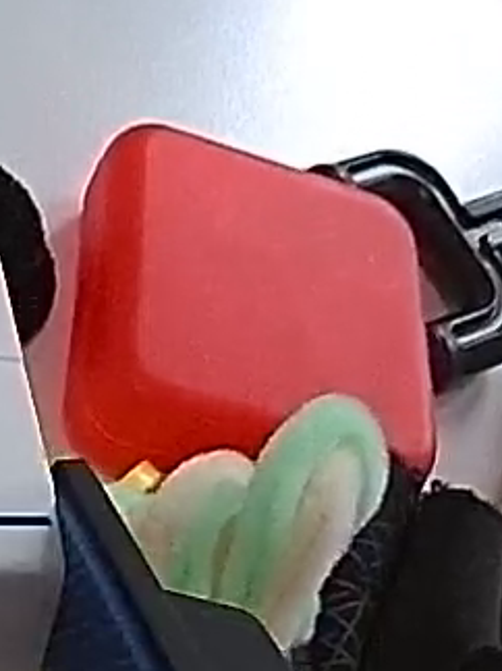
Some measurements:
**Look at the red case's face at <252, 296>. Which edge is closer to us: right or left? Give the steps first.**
Normal (right, down, forward): [0.46, -0.53, -0.71]
Result: left

